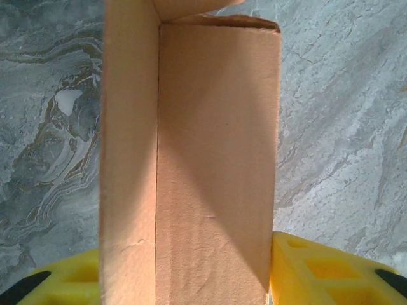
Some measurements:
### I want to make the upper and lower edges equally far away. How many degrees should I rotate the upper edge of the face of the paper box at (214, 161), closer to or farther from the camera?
turn it farther from the camera by 5°

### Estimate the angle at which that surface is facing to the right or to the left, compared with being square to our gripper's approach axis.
0°

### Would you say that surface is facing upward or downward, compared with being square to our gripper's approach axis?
up

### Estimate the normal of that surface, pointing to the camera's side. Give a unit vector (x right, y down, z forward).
[-0.02, 0.05, -1.00]

